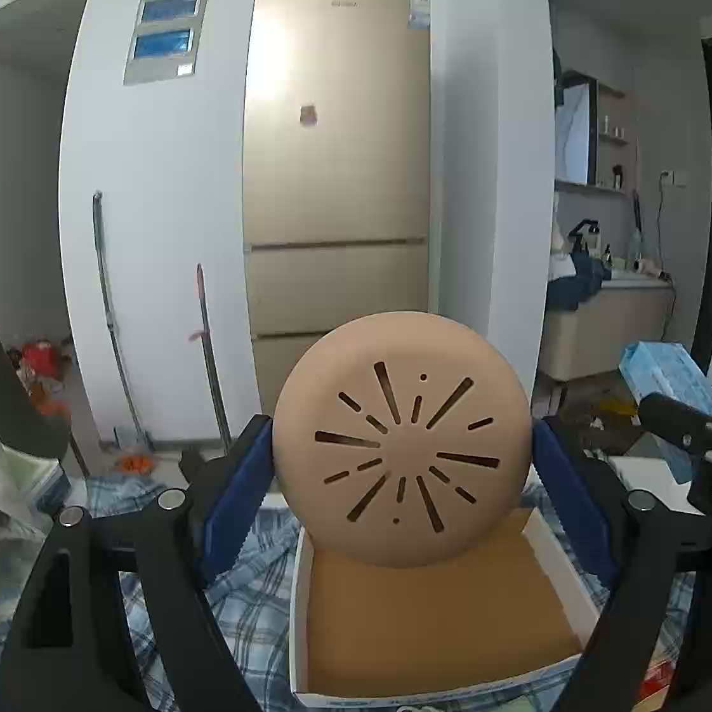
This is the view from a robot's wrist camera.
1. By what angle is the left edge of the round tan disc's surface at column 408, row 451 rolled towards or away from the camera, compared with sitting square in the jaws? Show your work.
Normal (right, down, forward): x=-0.06, y=-0.01, z=-1.00
Line between the fingertips: x=0.99, y=0.01, z=-0.12
Result: 3 degrees towards
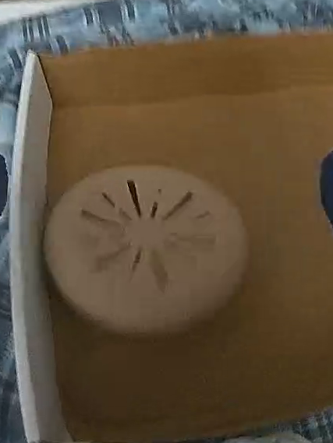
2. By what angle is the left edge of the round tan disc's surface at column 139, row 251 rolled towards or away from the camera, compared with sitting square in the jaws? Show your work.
Normal (right, down, forward): x=0.13, y=-0.48, z=-0.87
Line between the fingertips: x=1.00, y=0.00, z=0.02
Result: 7 degrees towards
